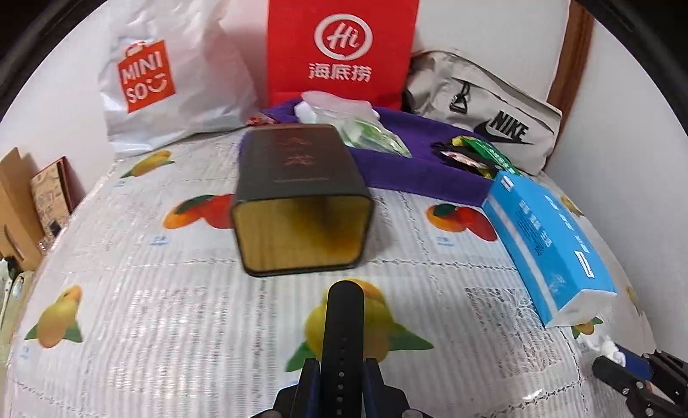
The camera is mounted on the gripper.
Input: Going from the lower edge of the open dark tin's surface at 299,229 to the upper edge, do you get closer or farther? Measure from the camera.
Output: closer
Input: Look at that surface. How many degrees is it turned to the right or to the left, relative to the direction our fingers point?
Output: 14° right
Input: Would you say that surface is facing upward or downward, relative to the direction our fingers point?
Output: down
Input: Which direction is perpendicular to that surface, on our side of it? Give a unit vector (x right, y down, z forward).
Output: [0.20, 0.60, -0.77]
